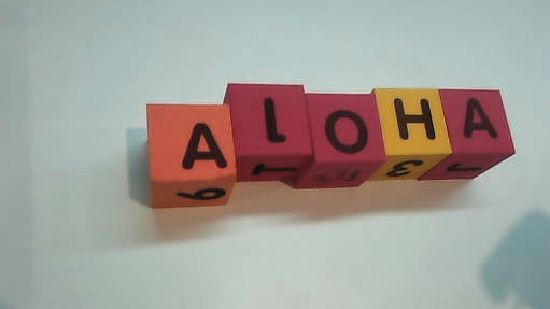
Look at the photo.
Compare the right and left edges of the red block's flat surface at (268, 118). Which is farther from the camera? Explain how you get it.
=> Normal (right, down, forward): x=0.22, y=-0.40, z=-0.89
Result: right
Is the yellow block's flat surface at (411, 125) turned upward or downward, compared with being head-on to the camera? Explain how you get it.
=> Normal (right, down, forward): x=0.19, y=-0.41, z=-0.89
Result: up
